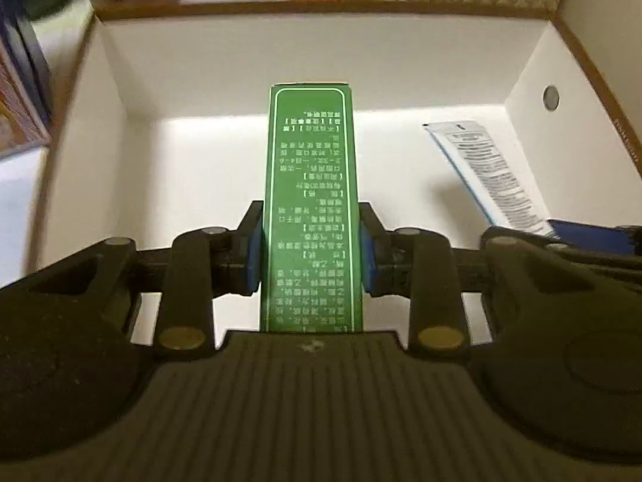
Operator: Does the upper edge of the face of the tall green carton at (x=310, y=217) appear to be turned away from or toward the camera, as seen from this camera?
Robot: away
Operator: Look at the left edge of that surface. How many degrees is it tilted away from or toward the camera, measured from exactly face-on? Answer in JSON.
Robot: {"direction": "away", "degrees": 2}
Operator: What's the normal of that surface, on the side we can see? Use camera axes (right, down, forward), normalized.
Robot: (-0.01, -0.27, -0.96)
